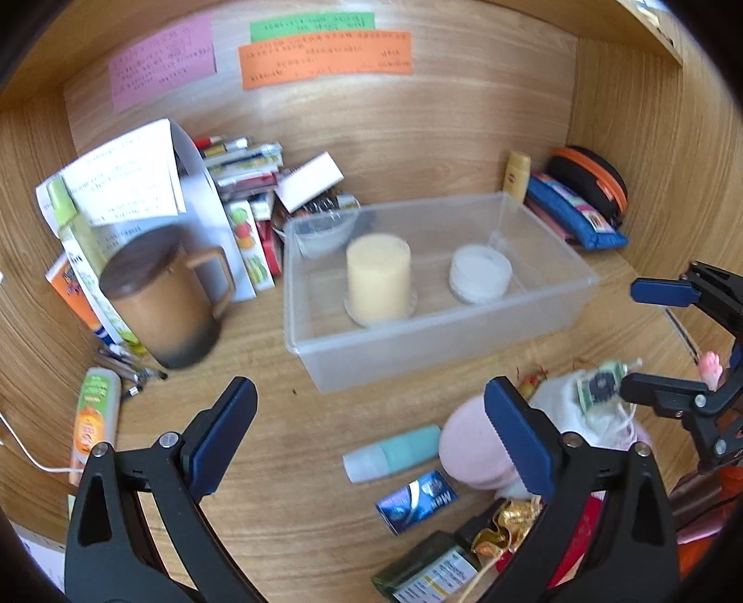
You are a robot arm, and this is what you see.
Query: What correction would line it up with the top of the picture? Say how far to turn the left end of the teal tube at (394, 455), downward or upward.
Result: turn it 20° up
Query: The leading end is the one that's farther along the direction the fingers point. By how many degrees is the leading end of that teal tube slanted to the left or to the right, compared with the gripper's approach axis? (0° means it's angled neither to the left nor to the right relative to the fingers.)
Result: 74° right
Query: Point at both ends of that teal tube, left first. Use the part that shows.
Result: (345, 472) and (443, 436)
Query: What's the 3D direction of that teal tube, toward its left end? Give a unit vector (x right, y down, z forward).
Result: x=-0.94, y=0.26, z=-0.21
